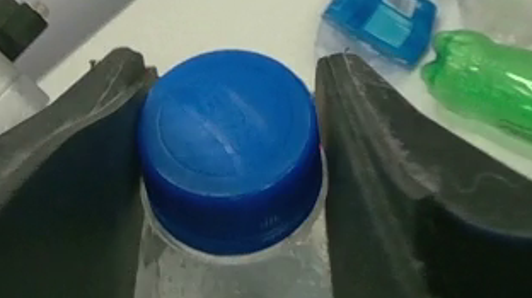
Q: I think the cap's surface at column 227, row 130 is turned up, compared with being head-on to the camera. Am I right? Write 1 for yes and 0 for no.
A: 1
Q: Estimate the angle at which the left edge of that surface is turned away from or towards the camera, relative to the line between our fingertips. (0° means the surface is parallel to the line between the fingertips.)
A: away by 5°
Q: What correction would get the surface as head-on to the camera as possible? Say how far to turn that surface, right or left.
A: turn it right by 7°
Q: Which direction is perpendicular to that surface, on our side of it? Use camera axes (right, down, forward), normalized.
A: x=-0.07, y=-0.48, z=-0.87
